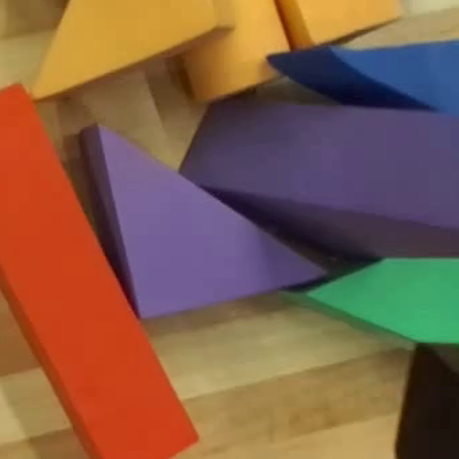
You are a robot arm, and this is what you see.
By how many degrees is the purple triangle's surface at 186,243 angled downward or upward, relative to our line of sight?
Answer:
2° up
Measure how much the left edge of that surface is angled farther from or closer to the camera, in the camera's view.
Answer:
17° closer
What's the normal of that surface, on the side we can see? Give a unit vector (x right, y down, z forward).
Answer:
x=0.33, y=-0.05, z=-0.94
